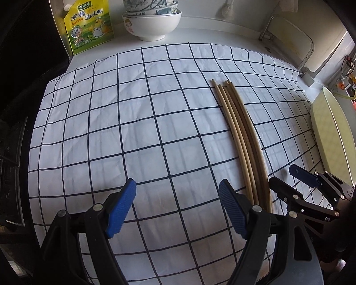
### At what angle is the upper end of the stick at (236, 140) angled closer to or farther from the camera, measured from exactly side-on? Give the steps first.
Ends: upper (213, 79); lower (251, 203)
Axis, lower to upper (right, down, forward): [-0.16, -0.92, 0.36]
Result: Farther by 20 degrees.

